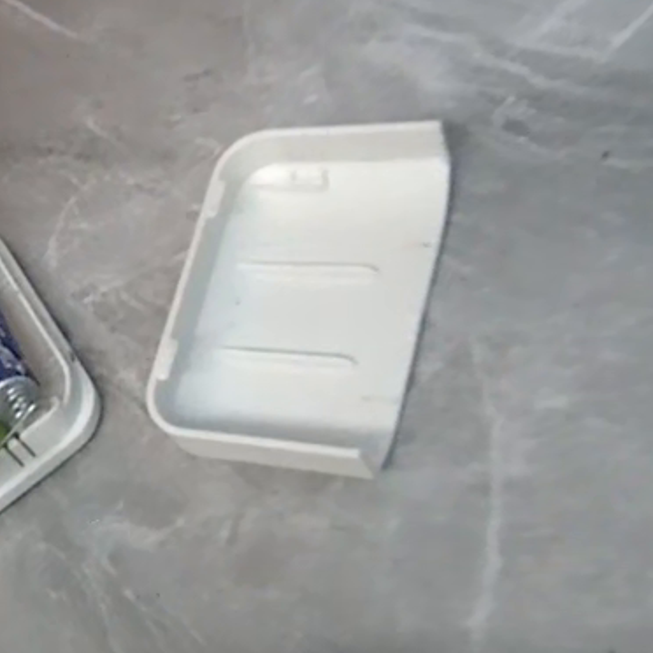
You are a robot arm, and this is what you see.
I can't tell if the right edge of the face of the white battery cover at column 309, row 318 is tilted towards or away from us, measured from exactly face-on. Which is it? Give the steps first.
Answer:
Normal (right, down, forward): [-0.23, -0.47, -0.85]
Result: towards us
